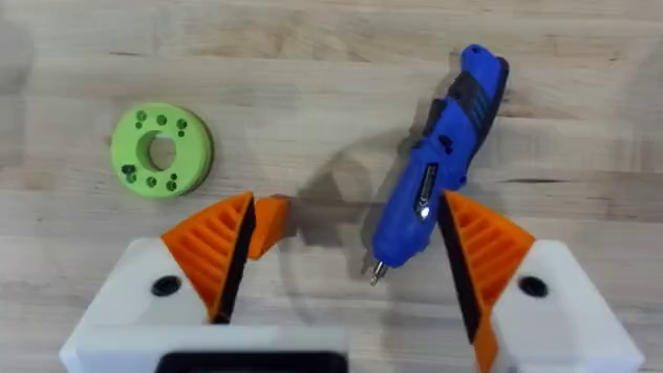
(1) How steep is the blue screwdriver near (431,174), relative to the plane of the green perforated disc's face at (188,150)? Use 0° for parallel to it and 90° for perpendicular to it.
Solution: 3 degrees
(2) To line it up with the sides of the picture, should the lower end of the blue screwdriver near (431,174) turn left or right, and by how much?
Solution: Turn it 29 degrees right
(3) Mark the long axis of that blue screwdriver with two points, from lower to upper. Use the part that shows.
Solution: (370,284) and (498,53)
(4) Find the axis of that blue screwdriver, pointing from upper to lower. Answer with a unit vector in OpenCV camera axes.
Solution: (-0.49, 0.87, 0.01)
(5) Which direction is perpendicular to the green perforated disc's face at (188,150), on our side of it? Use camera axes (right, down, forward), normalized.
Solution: (-0.05, 0.04, -1.00)
